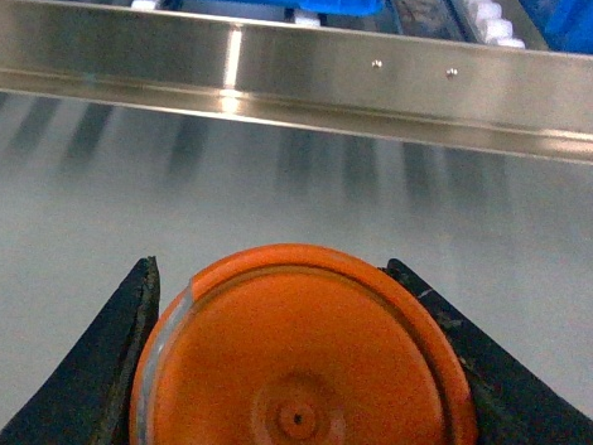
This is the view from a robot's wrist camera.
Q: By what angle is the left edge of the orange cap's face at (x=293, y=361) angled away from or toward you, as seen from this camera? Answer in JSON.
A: {"direction": "toward", "degrees": 8}
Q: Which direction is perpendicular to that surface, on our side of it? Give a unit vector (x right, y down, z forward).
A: (0.14, -0.27, -0.95)
